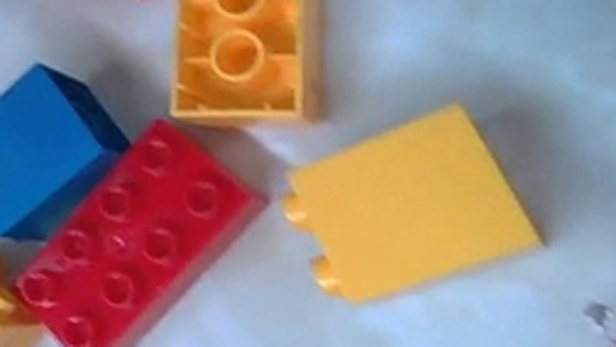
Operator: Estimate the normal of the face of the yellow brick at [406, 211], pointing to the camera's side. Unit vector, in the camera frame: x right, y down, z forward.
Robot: x=-0.20, y=-0.10, z=-0.97
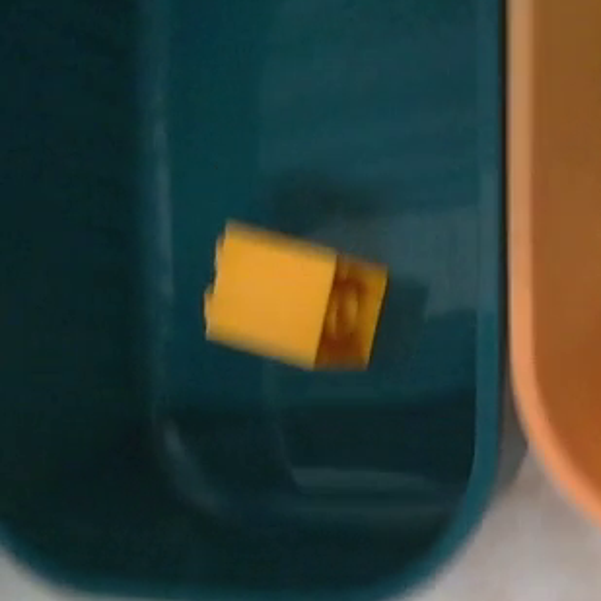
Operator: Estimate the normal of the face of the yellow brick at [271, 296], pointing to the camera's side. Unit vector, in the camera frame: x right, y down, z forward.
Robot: x=-0.53, y=-0.06, z=-0.84
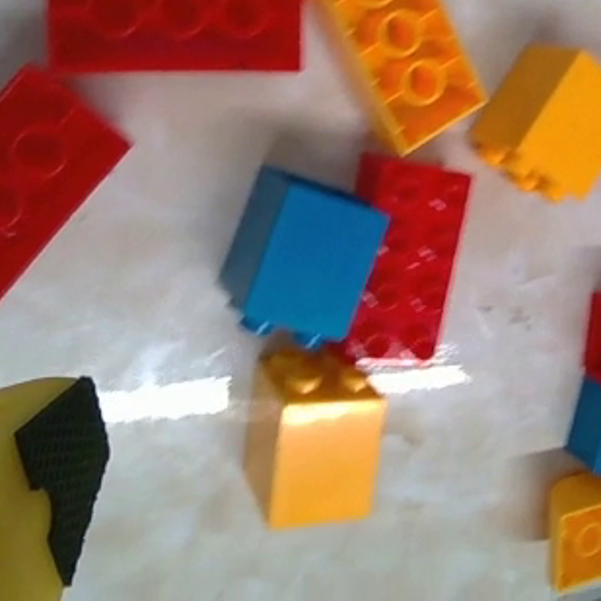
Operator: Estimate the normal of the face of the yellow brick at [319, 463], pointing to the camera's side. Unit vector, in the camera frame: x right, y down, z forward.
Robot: x=0.28, y=0.33, z=-0.90
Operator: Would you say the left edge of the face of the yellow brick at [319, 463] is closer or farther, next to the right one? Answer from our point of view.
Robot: closer
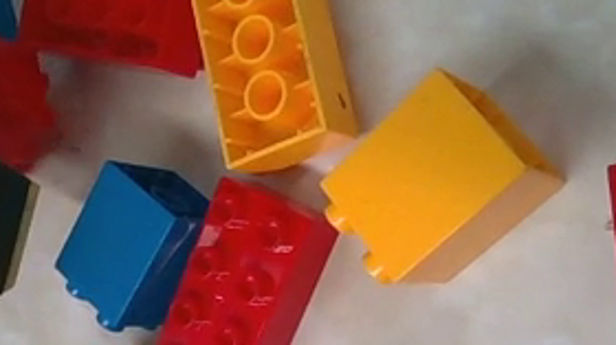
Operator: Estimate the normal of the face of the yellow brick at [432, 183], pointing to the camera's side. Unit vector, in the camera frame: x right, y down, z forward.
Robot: x=-0.49, y=-0.11, z=-0.87
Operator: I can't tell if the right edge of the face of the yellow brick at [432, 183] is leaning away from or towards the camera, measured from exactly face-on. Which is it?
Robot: towards
